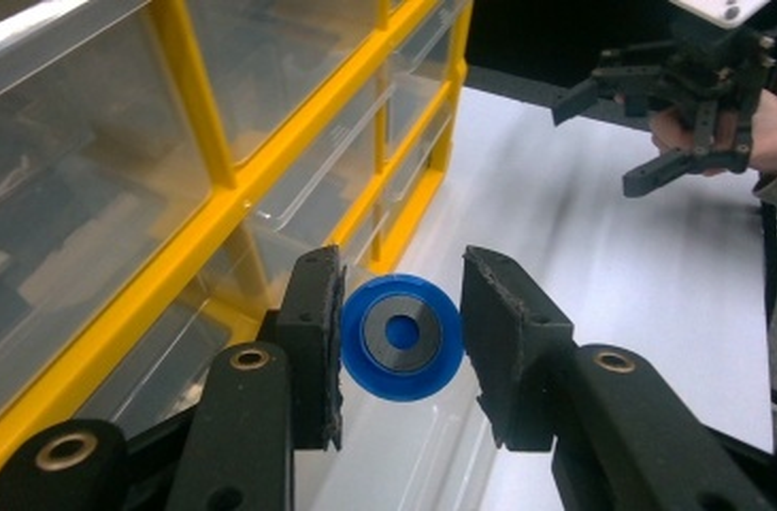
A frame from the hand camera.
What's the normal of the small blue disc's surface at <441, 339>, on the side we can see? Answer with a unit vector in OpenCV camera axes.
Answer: (0.08, -0.30, -0.95)
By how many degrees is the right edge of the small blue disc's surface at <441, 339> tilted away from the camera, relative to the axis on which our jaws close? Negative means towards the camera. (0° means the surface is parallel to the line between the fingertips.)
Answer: 1
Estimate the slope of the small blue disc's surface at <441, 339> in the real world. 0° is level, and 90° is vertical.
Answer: 18 deg.
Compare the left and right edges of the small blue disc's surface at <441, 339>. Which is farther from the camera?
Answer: The right edge.
